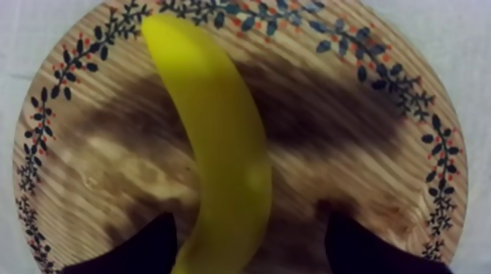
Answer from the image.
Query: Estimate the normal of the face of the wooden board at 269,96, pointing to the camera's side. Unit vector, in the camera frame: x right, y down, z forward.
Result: x=-0.07, y=0.23, z=-0.97
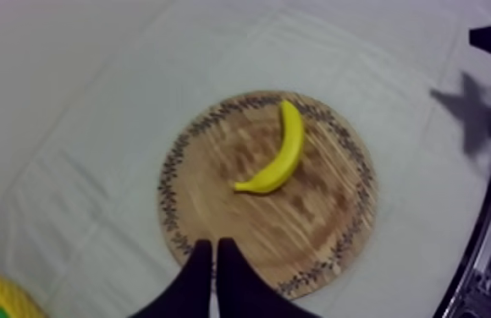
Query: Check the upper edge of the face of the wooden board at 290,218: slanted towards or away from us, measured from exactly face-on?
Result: away
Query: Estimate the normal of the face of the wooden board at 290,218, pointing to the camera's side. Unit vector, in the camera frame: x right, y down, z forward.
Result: x=-0.12, y=-0.35, z=-0.93
